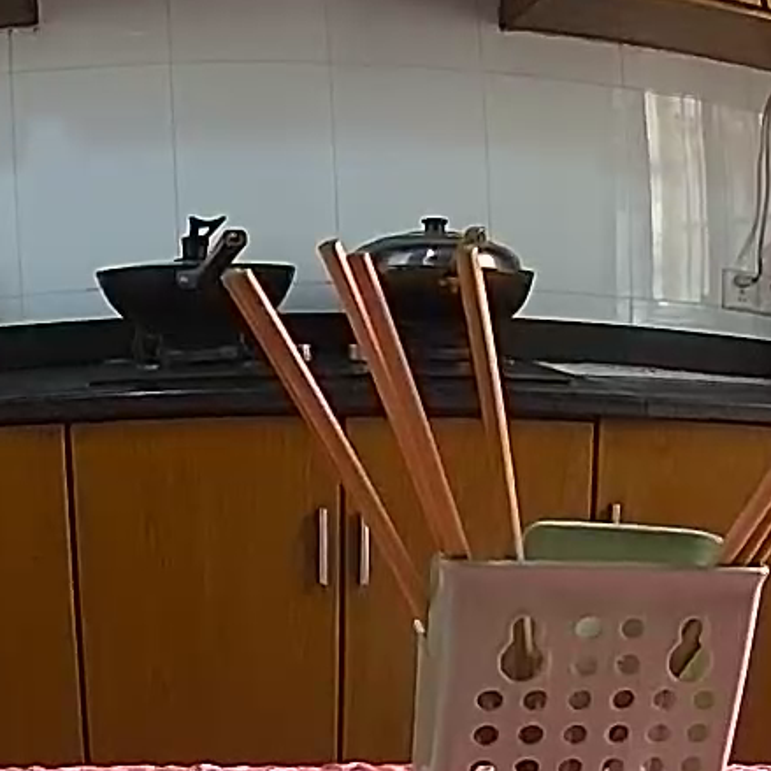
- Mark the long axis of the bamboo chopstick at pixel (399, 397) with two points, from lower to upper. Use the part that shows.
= (456, 560) and (337, 236)
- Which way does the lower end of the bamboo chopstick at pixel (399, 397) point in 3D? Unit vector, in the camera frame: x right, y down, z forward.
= (0.30, 0.84, 0.45)
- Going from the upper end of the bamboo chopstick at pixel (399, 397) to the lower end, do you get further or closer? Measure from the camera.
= Further
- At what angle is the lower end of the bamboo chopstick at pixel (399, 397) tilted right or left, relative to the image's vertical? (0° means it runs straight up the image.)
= 20° right
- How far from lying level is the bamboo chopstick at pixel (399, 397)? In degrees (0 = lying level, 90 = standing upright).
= 59°
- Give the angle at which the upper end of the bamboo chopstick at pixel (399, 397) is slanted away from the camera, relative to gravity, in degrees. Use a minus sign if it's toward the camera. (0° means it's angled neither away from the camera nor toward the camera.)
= -25
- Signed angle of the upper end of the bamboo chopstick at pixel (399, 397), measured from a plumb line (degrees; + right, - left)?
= -20
